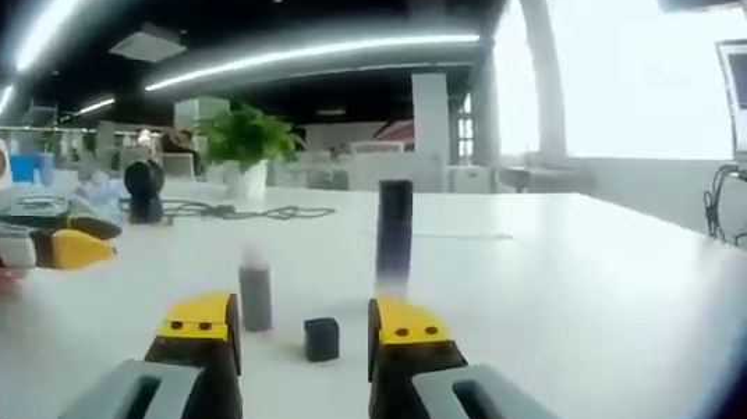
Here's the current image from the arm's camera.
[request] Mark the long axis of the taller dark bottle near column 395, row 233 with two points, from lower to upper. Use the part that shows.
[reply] column 391, row 287 and column 397, row 180
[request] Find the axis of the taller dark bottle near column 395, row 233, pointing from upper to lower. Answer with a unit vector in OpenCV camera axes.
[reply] (-0.03, 0.98, 0.17)
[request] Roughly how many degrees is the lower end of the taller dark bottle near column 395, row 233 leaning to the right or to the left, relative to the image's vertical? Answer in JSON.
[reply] {"direction": "left", "degrees": 3}
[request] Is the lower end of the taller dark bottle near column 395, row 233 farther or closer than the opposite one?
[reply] Farther
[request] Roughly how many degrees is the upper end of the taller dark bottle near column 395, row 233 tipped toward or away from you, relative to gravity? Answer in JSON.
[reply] {"direction": "away", "degrees": 1}
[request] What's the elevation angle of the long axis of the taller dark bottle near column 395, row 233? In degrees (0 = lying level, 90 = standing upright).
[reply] 88 degrees
